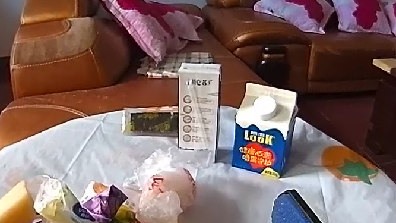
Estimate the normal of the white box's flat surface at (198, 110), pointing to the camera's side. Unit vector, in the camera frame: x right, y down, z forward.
[-0.12, 0.39, -0.91]
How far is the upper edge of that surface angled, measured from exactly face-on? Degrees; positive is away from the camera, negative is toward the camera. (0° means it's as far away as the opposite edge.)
-23
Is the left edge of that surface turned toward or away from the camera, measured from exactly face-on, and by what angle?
away by 7 degrees
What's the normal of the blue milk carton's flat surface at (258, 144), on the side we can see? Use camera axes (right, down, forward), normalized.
[-0.41, 0.35, -0.84]
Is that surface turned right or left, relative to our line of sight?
left
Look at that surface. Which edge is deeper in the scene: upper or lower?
lower
